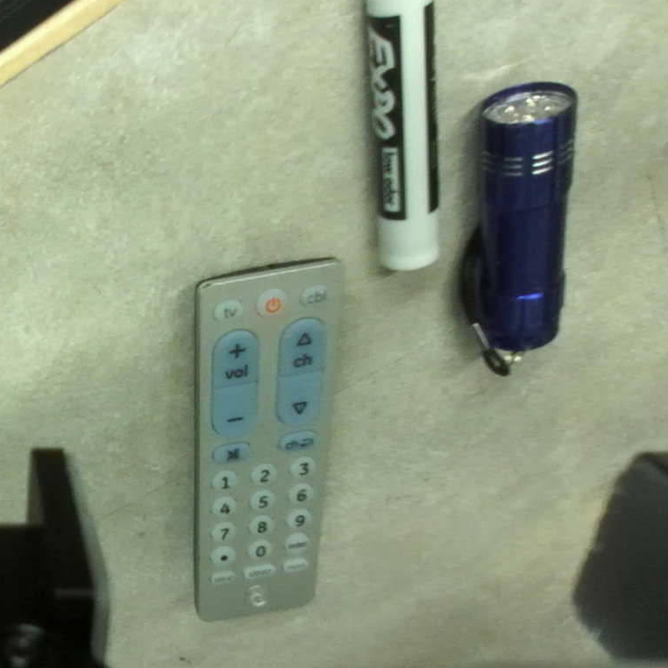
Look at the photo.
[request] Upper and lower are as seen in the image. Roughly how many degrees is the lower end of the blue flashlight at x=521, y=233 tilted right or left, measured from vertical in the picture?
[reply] left by 8°
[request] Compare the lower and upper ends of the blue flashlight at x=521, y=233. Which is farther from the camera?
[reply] lower
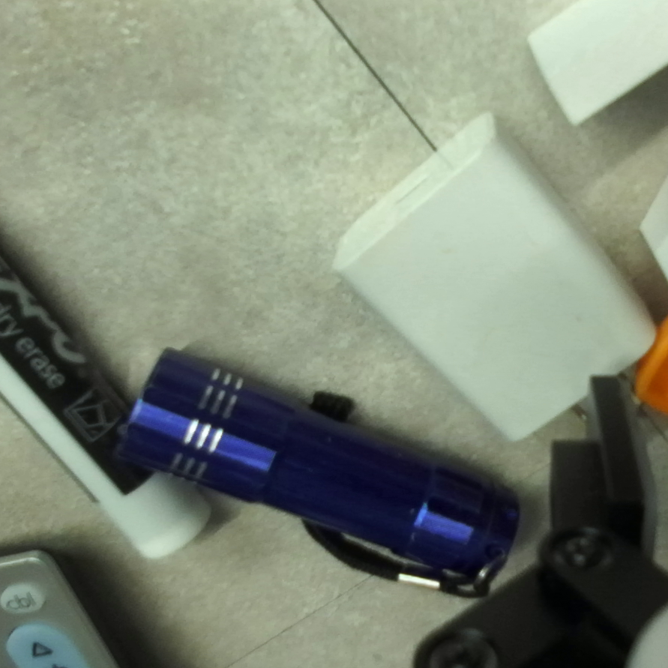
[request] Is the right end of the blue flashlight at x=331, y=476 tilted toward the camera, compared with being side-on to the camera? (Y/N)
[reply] N
